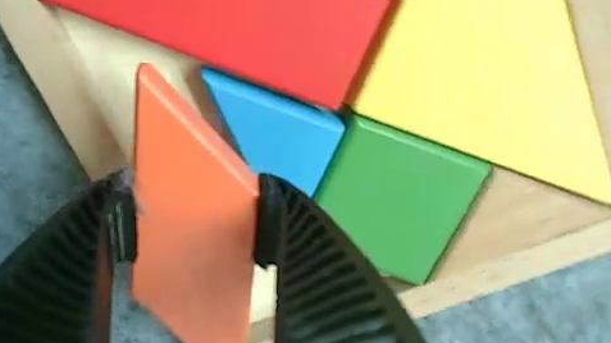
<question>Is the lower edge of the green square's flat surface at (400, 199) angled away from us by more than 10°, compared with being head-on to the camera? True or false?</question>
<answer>true</answer>
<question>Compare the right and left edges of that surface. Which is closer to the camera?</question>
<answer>the left edge</answer>
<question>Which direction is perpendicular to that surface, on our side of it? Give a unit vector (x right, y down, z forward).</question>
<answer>x=0.17, y=0.46, z=-0.87</answer>
